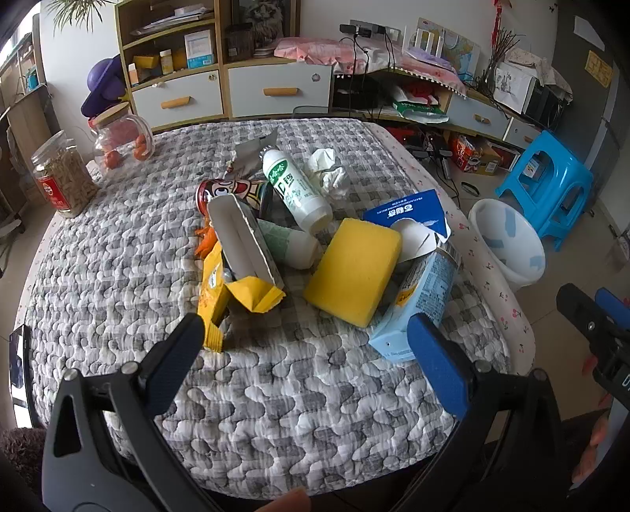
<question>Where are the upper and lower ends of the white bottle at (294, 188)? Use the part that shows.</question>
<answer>(265, 147) and (323, 229)</answer>
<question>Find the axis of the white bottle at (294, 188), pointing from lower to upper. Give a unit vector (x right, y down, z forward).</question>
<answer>(-0.53, -0.82, 0.24)</answer>
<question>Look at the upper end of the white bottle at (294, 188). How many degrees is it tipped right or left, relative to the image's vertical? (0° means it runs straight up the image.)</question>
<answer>35° left</answer>
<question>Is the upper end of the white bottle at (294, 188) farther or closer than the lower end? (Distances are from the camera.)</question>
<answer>farther</answer>
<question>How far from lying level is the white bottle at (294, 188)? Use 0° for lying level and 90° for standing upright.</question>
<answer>15°</answer>
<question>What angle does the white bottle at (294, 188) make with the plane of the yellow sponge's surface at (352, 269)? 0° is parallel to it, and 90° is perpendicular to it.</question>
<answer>16°</answer>
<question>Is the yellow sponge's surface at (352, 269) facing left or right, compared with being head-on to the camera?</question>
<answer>left</answer>
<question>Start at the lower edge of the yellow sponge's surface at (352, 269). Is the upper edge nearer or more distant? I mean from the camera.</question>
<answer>more distant</answer>
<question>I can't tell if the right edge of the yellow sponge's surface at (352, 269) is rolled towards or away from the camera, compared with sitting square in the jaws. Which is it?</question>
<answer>towards the camera</answer>
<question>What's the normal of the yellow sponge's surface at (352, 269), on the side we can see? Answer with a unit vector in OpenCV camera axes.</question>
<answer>(-0.31, -0.40, -0.86)</answer>
